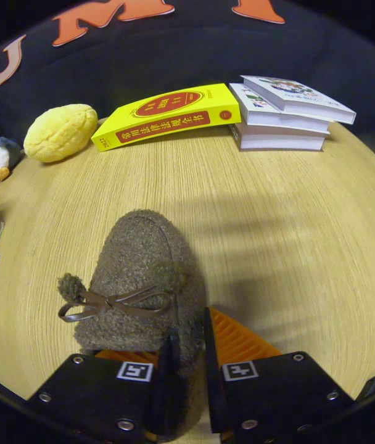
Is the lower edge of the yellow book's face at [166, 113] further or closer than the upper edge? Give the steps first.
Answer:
Normal (right, down, forward): (-0.26, -0.52, -0.82)
Result: closer
